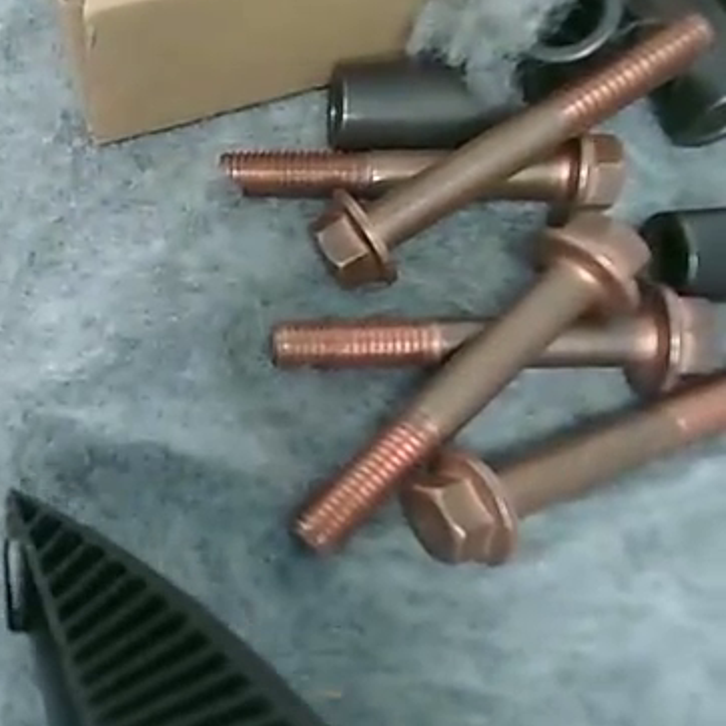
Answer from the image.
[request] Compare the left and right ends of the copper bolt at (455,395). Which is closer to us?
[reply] left
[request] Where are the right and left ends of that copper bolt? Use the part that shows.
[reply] (629,228) and (301,542)
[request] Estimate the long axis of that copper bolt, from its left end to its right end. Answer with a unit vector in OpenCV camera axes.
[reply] [0.68, -0.68, 0.28]
